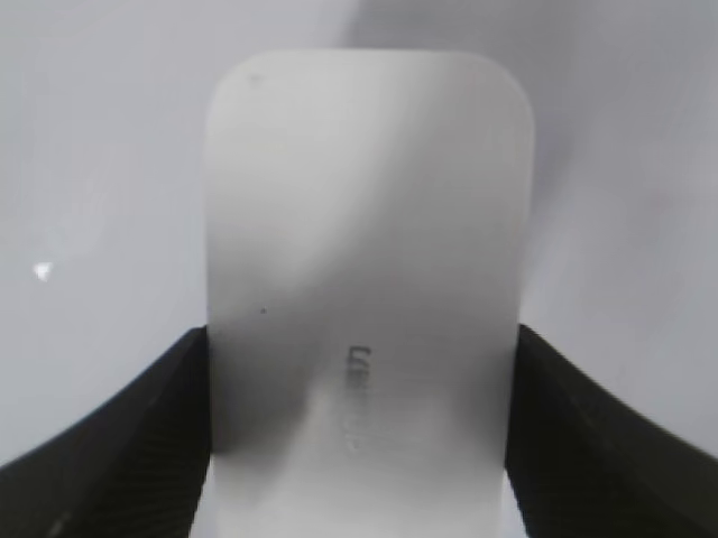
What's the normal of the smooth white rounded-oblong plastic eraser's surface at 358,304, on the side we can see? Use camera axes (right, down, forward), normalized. (-0.04, 0.18, -0.98)
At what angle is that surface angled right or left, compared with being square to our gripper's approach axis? 4° left.
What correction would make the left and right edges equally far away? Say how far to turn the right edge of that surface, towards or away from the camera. Turn it 2° away from the camera.
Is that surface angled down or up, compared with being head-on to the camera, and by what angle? 14° down.
